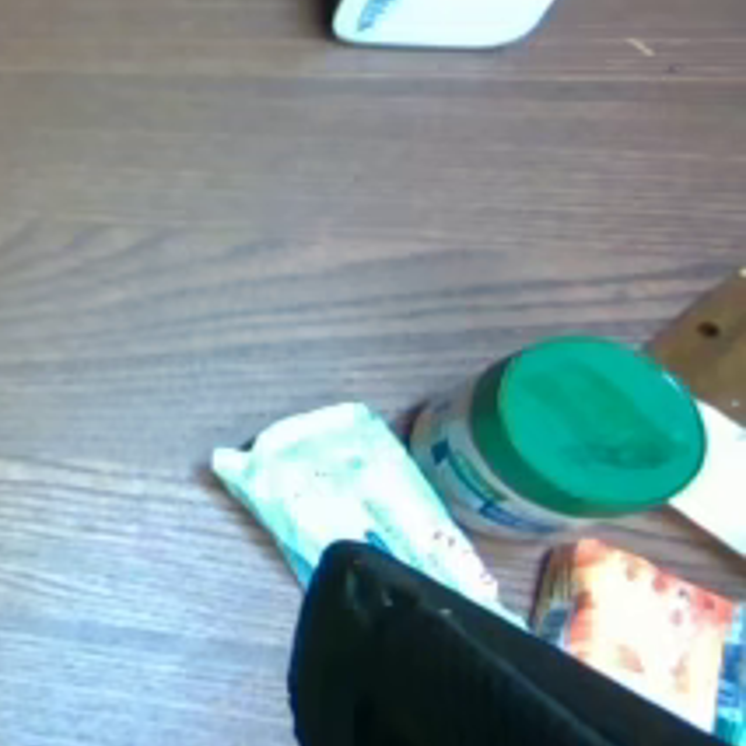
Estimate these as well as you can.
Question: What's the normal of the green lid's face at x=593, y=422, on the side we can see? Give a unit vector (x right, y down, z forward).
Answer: (0.33, -0.27, -0.91)

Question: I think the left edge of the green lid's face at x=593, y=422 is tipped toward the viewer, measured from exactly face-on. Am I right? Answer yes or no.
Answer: yes

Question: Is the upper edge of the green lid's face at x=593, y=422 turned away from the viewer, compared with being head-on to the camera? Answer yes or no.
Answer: yes

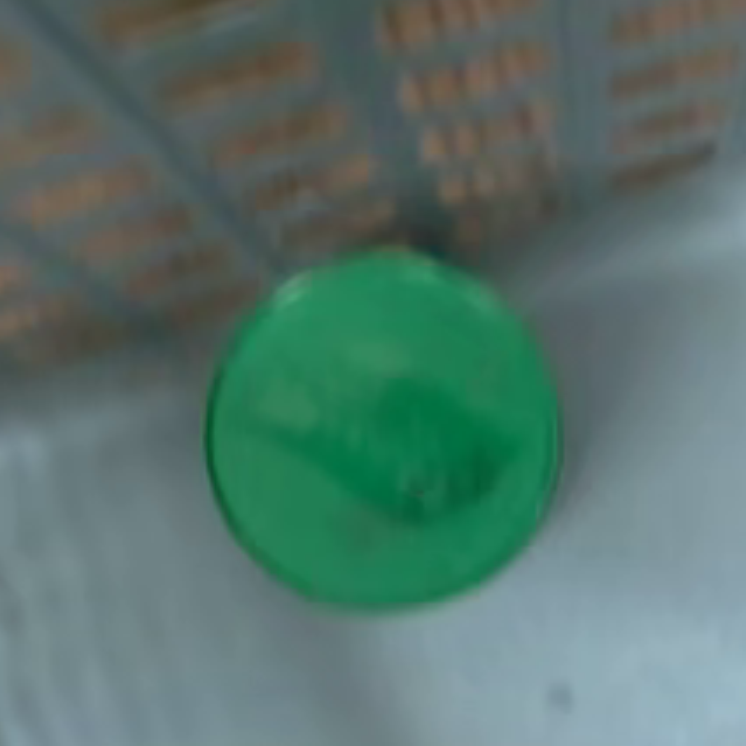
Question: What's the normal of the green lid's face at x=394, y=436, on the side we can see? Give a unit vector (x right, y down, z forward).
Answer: (-0.15, -0.10, -0.98)

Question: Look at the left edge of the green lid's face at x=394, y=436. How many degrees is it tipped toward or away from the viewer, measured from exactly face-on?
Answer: away by 7°

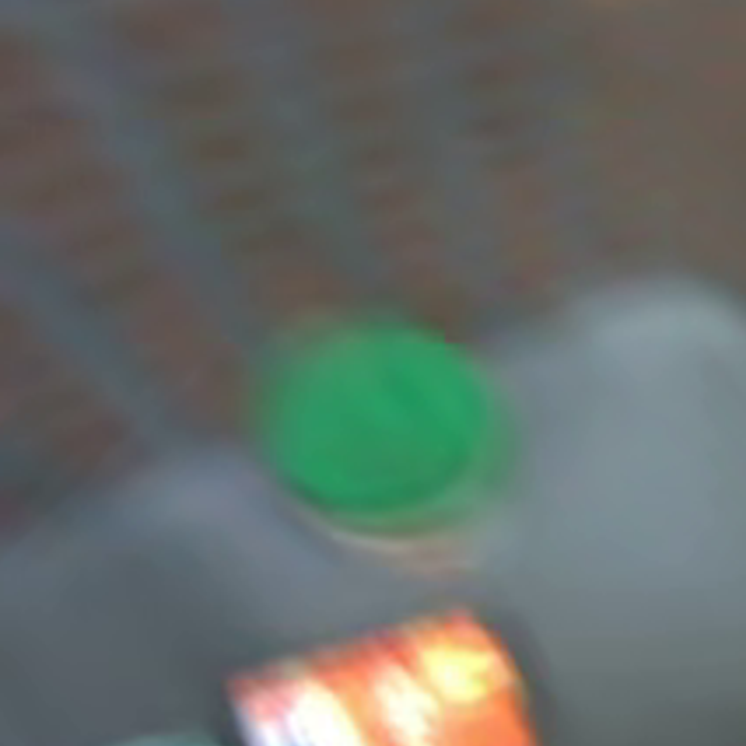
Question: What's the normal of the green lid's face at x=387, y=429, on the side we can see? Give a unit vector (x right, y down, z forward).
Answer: (-0.14, -0.41, -0.90)

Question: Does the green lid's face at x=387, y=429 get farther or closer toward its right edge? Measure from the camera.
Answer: closer

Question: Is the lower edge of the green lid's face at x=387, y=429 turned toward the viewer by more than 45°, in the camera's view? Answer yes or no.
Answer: no

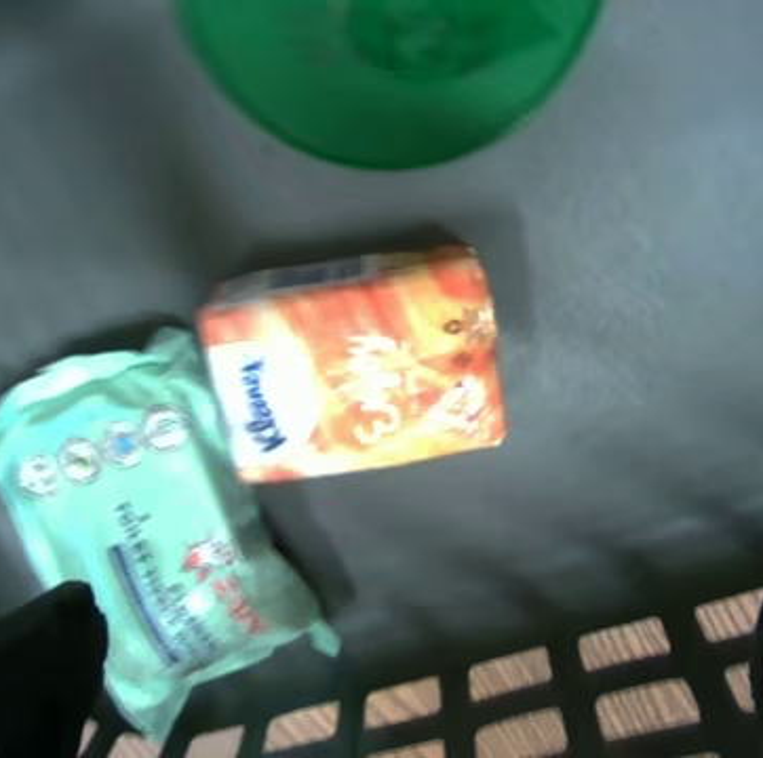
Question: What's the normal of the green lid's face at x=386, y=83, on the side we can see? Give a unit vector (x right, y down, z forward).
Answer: (-0.07, 0.35, -0.93)

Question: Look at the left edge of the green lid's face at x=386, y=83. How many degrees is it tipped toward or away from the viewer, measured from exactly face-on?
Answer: away by 4°

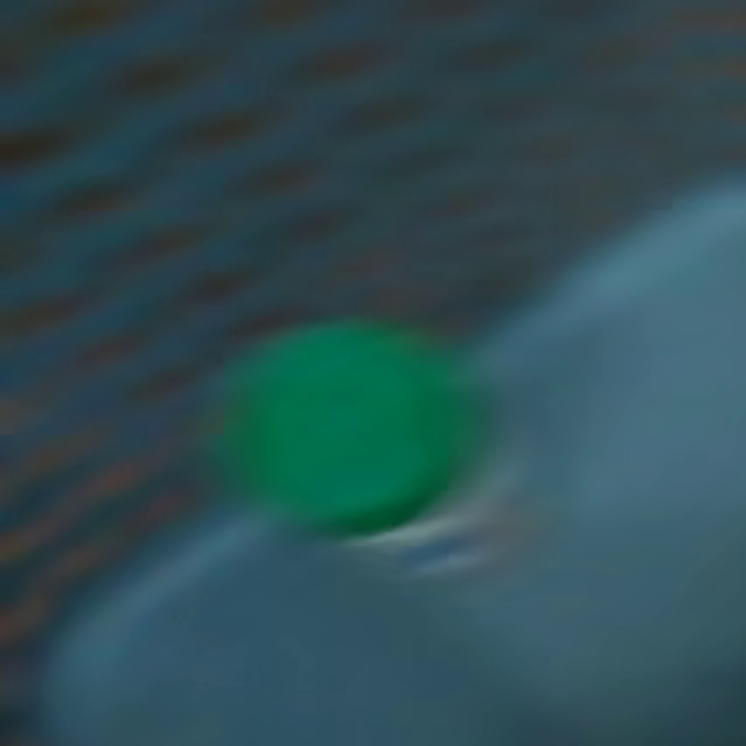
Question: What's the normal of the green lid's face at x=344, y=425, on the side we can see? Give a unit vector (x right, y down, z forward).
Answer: (-0.37, -0.34, -0.86)

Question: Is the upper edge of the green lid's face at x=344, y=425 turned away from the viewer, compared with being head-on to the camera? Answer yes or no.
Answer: yes

